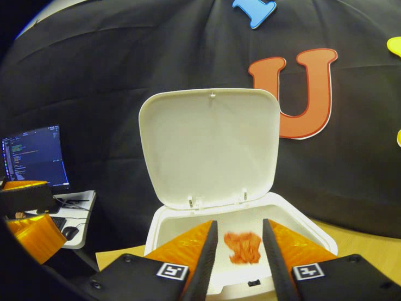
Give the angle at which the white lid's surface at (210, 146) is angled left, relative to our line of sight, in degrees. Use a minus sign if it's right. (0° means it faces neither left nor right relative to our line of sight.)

-8

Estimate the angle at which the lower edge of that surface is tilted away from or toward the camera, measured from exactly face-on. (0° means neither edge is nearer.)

16° away.

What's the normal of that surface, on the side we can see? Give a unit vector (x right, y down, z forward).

(0.08, 0.30, -0.95)

